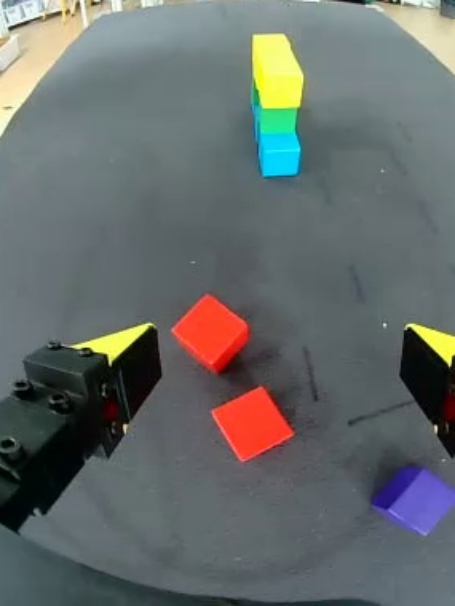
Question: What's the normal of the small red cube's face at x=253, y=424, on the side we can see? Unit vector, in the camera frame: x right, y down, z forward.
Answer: x=-0.05, y=-0.41, z=-0.91

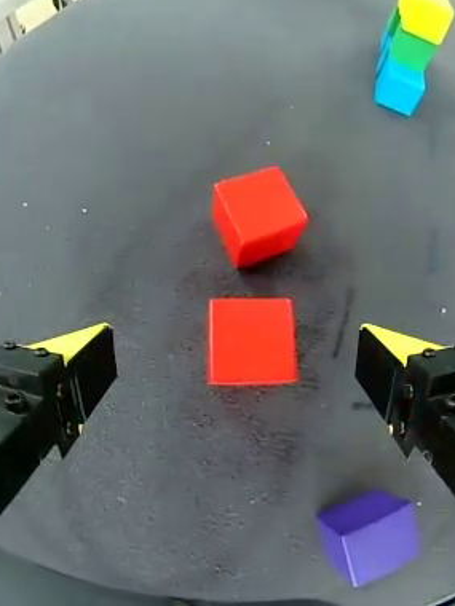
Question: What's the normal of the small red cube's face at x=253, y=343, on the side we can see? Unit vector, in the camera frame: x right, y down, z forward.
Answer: x=0.06, y=-0.26, z=-0.96

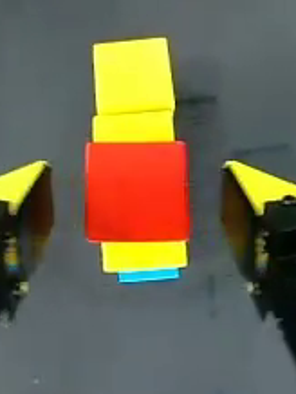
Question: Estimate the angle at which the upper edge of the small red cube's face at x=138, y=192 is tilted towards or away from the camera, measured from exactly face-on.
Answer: towards the camera by 1 deg

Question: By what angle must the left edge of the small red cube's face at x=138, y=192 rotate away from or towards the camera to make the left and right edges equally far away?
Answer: turn it towards the camera by 2 deg

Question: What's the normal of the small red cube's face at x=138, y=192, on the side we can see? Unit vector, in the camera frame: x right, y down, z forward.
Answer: x=-0.02, y=0.03, z=-1.00

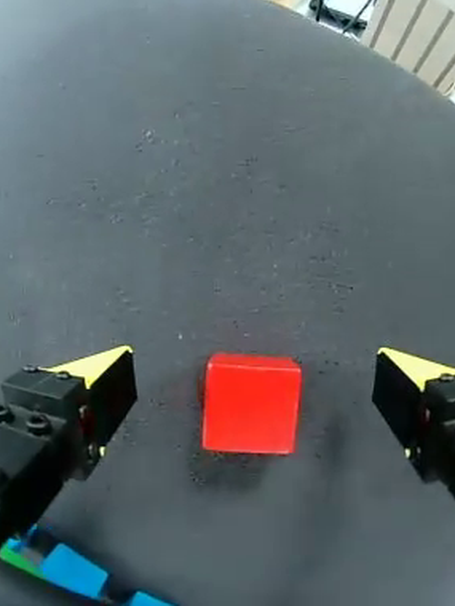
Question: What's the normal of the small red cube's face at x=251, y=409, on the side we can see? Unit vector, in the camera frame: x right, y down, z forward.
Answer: x=-0.03, y=-0.06, z=-1.00

